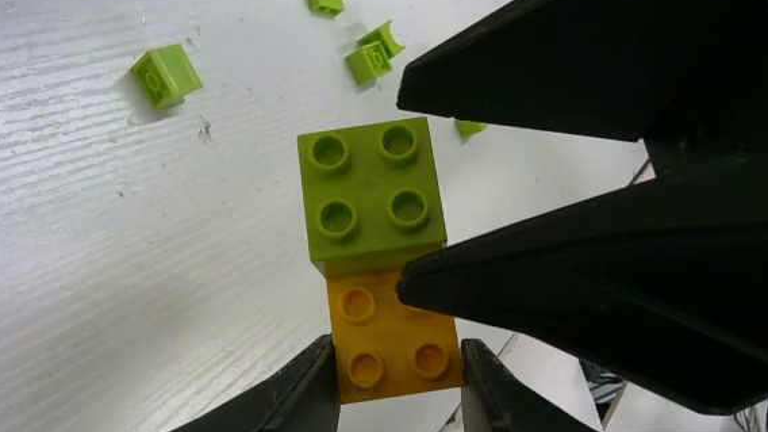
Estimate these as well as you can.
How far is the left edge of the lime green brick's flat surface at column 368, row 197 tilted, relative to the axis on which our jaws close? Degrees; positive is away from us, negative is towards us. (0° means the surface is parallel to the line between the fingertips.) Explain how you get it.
Normal (right, down, forward): (-0.06, -0.27, -0.96)
Line between the fingertips: (1.00, -0.01, -0.09)
Result: -2

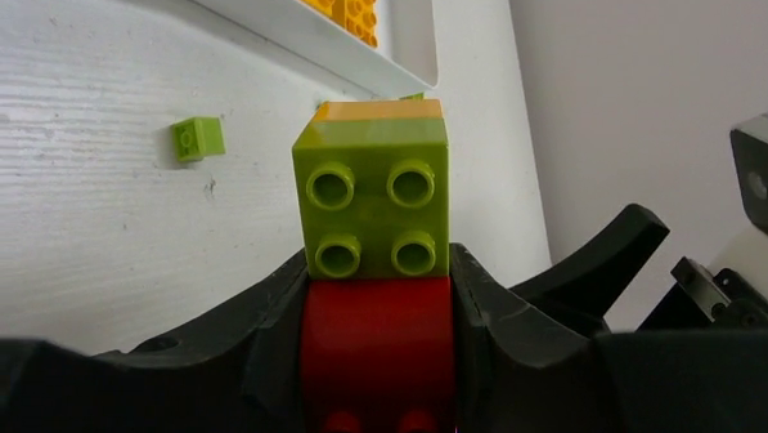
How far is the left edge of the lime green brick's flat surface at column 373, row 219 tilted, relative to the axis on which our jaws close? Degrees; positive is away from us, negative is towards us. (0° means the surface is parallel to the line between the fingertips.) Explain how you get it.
Normal (right, down, forward): (-0.03, 0.42, -0.91)
Line between the fingertips: (1.00, -0.01, -0.06)
Result: -2

